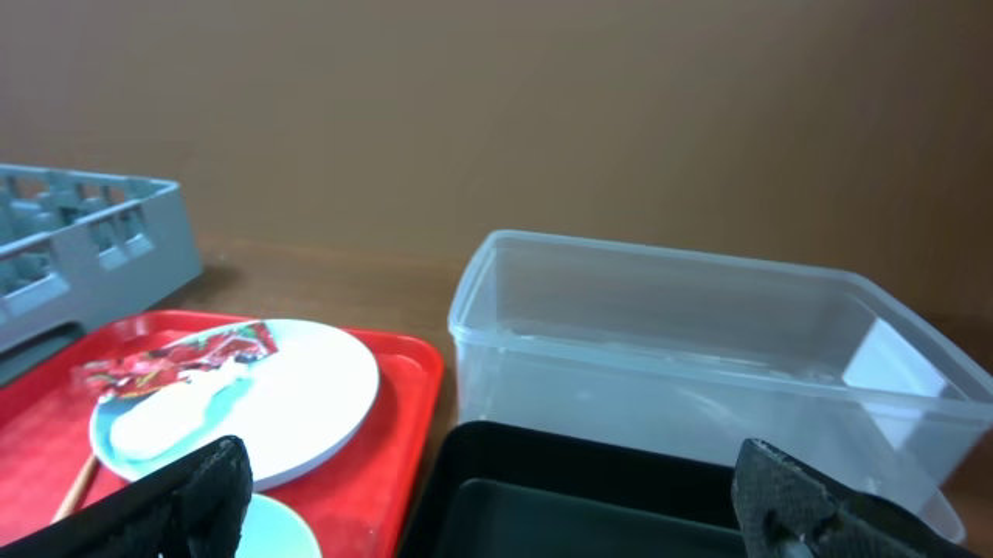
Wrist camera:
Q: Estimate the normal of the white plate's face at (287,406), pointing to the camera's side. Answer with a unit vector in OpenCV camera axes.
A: (0.05, -0.90, -0.43)
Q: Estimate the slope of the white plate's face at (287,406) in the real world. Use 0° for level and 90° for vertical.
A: 1°
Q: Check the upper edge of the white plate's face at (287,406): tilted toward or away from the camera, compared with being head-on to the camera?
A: Away from the camera
